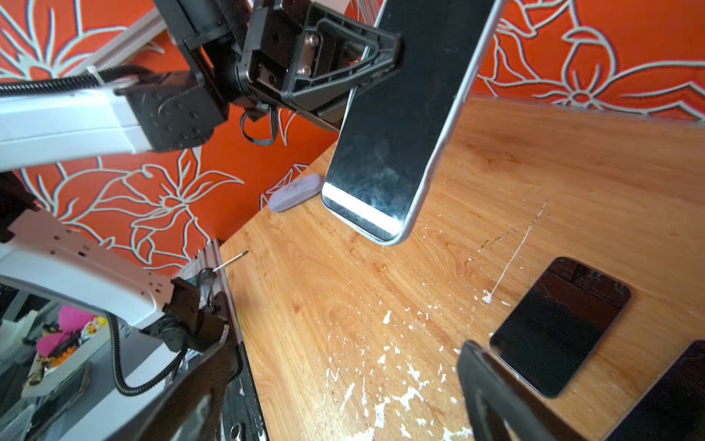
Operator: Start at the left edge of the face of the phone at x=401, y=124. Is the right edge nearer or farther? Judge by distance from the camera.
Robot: Nearer.
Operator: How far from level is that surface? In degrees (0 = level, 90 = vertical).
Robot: 34°.
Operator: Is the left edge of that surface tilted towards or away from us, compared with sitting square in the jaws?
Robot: Away.
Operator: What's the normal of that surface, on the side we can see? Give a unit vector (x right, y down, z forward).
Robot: (-0.59, -0.05, -0.81)
